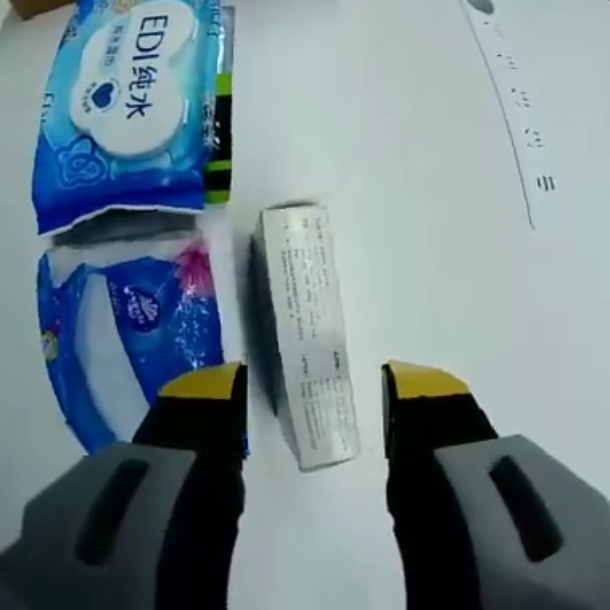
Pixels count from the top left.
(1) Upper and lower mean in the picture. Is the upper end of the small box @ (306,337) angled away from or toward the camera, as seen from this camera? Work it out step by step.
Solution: Ends: upper (284,206); lower (331,465)
Axis, lower to upper (right, down, forward): [-0.17, -0.98, -0.07]
Result: Toward.
